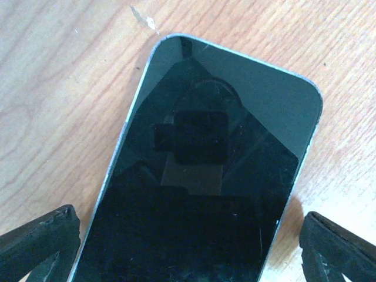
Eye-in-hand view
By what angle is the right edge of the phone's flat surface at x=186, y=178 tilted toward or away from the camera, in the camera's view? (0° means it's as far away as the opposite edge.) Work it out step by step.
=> Normal (right, down, forward): [-0.03, 0.05, -1.00]
Result: toward the camera by 2 degrees
